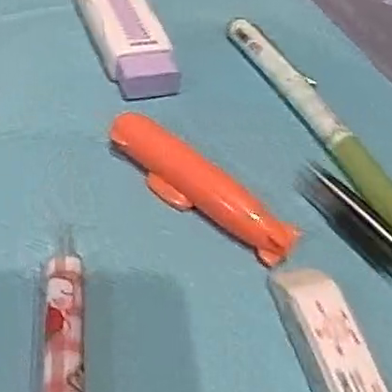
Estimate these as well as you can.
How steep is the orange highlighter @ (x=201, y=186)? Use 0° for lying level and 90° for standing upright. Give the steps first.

Ends: right (x=288, y=253); left (x=113, y=122)
Axis, left to right (right, down, forward): x=0.76, y=0.57, z=-0.32
Up: x=0.15, y=-0.64, z=-0.75
Result: 1 degree

